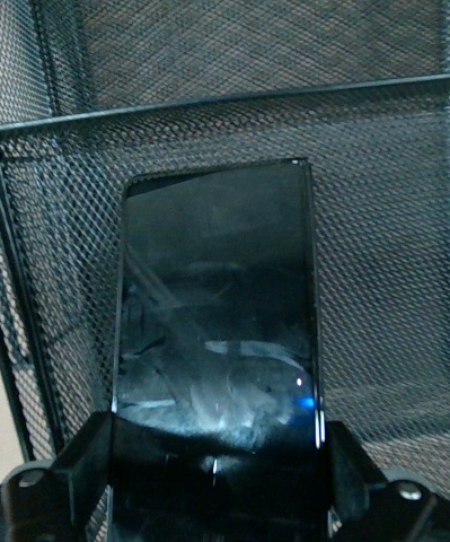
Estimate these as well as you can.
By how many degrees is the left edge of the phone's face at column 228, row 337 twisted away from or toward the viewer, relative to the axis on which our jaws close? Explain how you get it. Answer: Normal (right, down, forward): [-0.17, -0.25, -0.95]
Line between the fingertips: [1.00, -0.01, -0.05]
Result: Away from the viewer by 7°
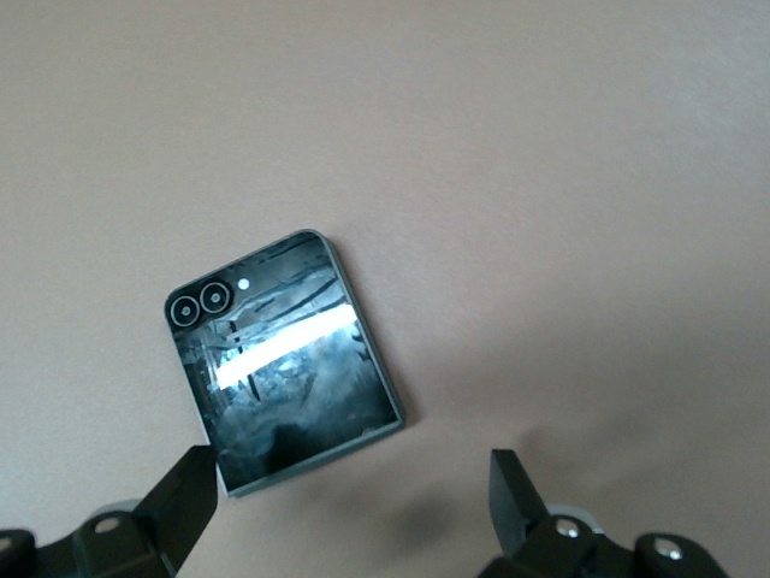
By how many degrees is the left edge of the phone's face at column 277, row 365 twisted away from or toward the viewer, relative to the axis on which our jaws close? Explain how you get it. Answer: Normal (right, down, forward): [-0.14, -0.10, -0.99]
Line between the fingertips: [1.00, -0.01, 0.00]
Result: Away from the viewer by 8°
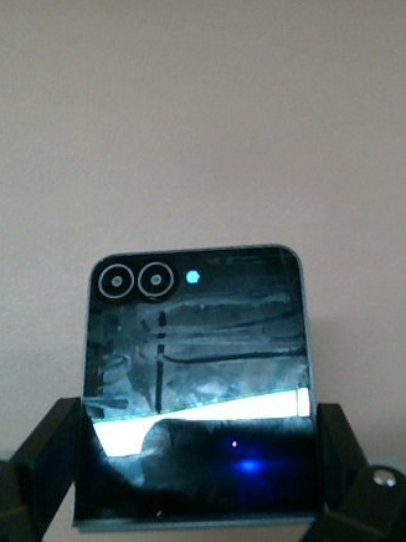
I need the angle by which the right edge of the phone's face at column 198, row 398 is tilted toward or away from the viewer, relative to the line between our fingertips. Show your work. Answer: Normal (right, down, forward): [-0.13, -0.31, -0.94]
Line between the fingertips: [1.00, -0.01, -0.06]
Result: Toward the viewer by 4°
